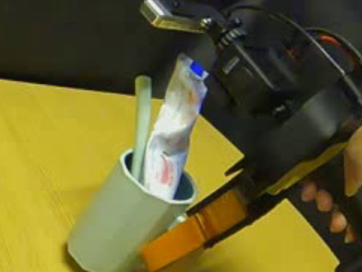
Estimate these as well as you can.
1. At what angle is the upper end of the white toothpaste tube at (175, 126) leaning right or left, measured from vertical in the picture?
16° right
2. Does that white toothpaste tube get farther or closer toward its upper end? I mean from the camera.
closer
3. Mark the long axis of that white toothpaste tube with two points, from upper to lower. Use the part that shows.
(192, 57) and (152, 194)
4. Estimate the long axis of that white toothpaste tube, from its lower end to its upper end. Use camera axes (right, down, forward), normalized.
x=0.26, y=-0.93, z=-0.27
